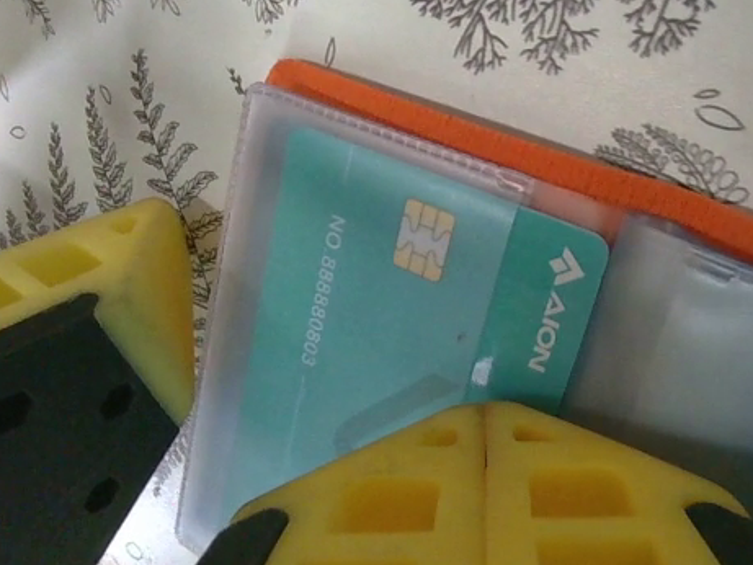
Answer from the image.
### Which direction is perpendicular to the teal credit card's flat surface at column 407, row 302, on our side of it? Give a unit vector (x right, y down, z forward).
[-0.57, 0.25, -0.78]

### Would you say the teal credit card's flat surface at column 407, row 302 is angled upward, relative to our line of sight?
No.

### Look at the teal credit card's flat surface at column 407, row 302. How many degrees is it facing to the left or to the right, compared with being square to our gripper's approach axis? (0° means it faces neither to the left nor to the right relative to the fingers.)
28° to the left.

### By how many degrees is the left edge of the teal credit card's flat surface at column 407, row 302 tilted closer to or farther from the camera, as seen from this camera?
34° farther from the camera.

